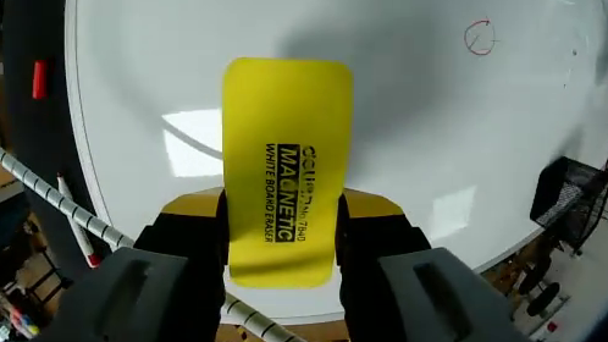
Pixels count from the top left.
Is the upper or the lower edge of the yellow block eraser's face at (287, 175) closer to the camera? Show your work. Normal (right, down, forward): [0.12, 0.34, -0.93]
Result: The upper edge
